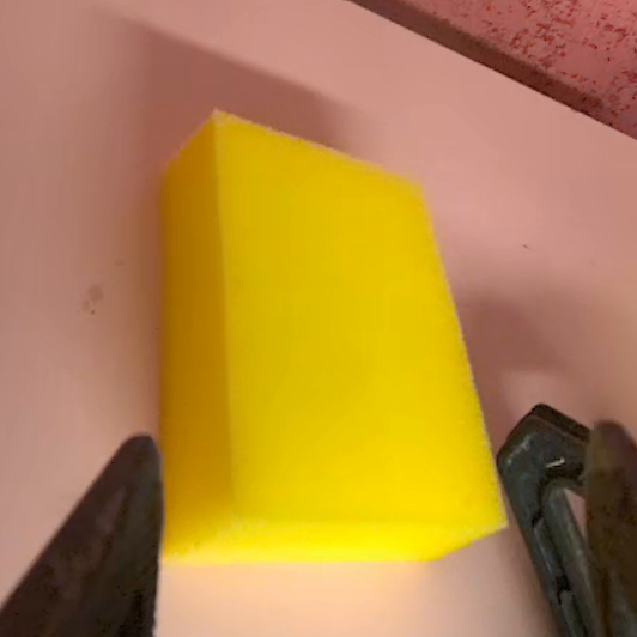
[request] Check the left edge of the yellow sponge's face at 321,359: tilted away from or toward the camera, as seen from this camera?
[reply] toward the camera
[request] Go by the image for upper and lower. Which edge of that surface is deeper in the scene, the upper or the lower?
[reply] the upper edge
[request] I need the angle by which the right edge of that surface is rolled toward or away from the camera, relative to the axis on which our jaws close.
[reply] away from the camera by 38°
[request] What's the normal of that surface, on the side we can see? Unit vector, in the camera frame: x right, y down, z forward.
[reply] (0.58, -0.40, -0.71)
